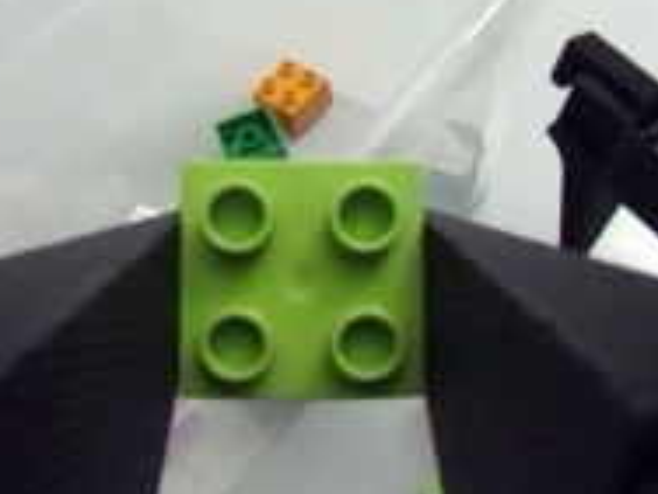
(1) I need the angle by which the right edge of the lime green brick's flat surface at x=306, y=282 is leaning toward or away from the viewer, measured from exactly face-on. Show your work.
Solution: Normal (right, down, forward): [0.08, -0.07, -0.99]
Result: 3° away
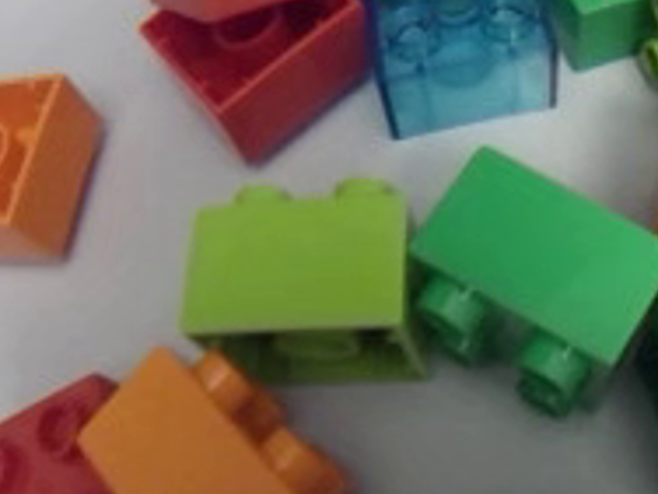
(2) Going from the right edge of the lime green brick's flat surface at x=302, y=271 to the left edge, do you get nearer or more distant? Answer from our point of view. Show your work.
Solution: Normal (right, down, forward): [-0.26, -0.38, -0.89]
Result: more distant
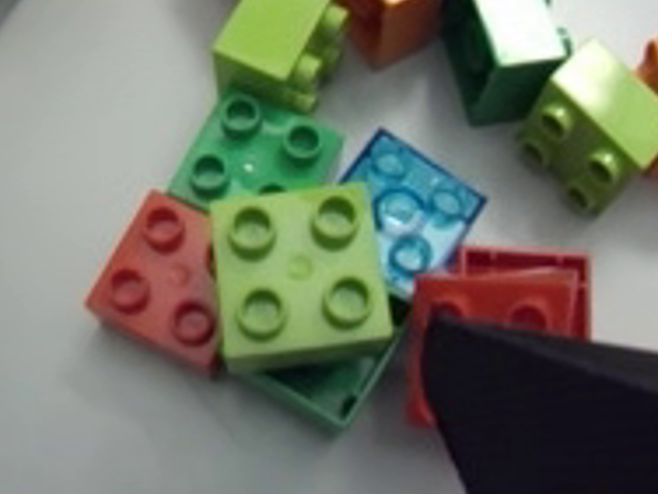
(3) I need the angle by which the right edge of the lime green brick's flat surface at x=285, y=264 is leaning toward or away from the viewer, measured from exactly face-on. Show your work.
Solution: Normal (right, down, forward): [0.08, -0.32, -0.95]
Result: 2° away
